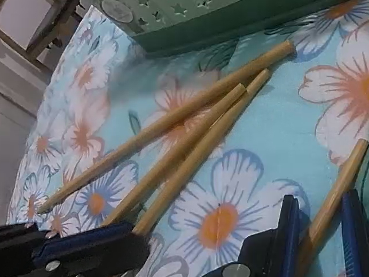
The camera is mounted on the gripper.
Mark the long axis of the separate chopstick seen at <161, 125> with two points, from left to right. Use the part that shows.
<38, 213> and <293, 45>
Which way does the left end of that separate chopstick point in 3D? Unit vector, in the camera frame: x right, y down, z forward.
[-0.74, 0.44, 0.51]
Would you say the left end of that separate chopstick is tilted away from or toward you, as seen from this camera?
away
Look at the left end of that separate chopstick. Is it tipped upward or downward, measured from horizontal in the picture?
down
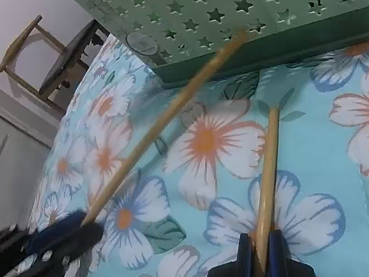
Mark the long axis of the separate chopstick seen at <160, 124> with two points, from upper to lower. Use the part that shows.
<246, 32> and <85, 225>
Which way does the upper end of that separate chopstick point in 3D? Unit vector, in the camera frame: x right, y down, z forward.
[0.65, -0.73, -0.22]
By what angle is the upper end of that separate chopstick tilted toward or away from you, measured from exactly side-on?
toward by 16°
